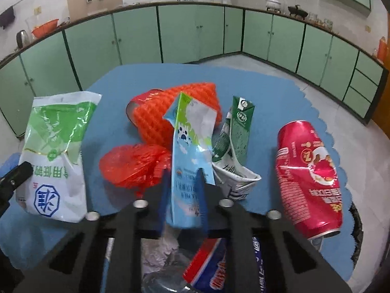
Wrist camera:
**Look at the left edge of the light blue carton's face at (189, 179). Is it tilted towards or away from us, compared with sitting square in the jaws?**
towards

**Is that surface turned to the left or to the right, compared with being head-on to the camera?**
right

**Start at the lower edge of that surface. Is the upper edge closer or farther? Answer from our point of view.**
farther

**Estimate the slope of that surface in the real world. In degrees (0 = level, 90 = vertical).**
43 degrees

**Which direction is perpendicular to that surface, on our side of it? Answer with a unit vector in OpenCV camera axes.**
(0.67, -0.42, -0.61)

